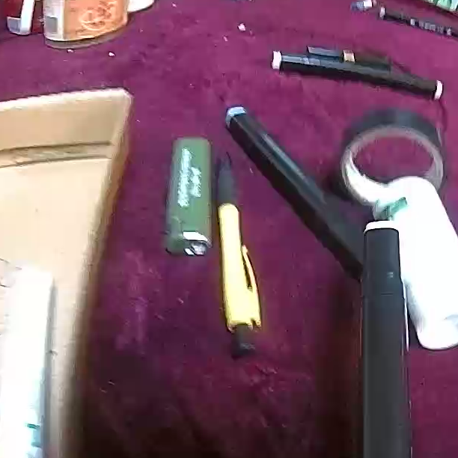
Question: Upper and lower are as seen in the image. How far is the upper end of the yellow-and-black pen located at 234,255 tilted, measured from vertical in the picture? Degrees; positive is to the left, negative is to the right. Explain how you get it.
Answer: Ends: upper 222,156; lower 250,354
Result: 8

